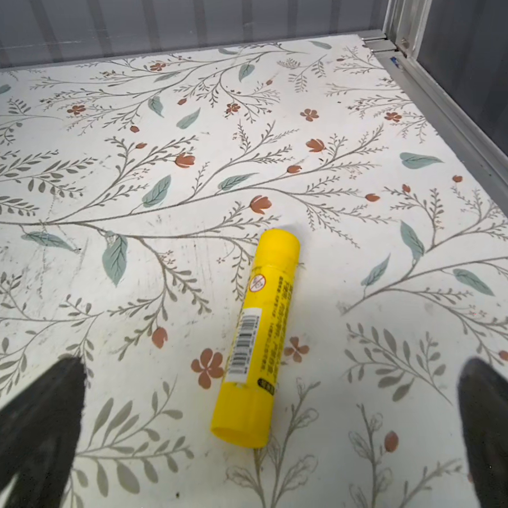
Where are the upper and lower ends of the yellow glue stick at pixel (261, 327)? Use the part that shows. (282, 229) and (236, 445)
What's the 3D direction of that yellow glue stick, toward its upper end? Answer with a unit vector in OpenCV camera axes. x=0.23, y=-0.82, z=0.52
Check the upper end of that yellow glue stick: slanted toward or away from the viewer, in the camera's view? Away
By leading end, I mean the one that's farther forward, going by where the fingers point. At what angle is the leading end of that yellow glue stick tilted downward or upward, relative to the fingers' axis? 18° up
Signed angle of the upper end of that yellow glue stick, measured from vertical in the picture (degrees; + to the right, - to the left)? 12
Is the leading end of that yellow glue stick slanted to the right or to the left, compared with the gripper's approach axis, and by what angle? 13° right
